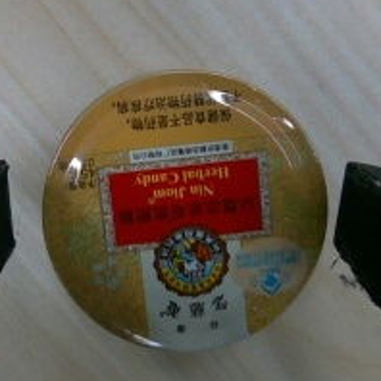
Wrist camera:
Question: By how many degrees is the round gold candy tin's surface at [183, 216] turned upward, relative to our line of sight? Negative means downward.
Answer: -13

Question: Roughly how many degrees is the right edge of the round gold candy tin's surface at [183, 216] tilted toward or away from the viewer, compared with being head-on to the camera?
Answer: 7 deg away.

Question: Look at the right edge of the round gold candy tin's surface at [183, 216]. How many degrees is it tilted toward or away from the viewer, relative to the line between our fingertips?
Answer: 1 deg away.

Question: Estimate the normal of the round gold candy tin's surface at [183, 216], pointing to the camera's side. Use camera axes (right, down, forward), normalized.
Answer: (0.14, 0.16, -0.98)

